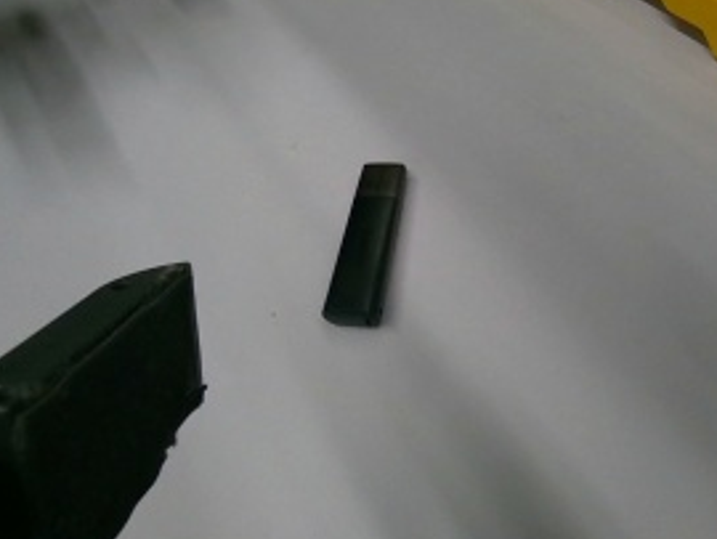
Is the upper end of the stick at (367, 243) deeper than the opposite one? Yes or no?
yes
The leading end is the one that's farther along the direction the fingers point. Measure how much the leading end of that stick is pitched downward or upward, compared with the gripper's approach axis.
up by 38 degrees
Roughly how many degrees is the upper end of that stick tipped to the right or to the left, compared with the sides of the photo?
right by 14 degrees
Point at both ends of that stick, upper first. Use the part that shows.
(388, 161) and (346, 326)
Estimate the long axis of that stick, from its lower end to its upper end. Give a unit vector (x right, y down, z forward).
[0.21, -0.85, 0.48]
